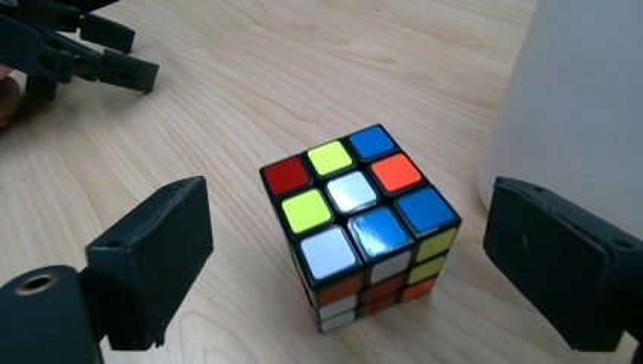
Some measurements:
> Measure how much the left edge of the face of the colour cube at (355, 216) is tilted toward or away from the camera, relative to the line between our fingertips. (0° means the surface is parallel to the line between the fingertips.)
Away by 5°.
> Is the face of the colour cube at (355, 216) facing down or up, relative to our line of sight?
Up.
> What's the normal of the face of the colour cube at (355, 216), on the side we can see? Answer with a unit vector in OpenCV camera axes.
[-0.08, -0.61, -0.79]
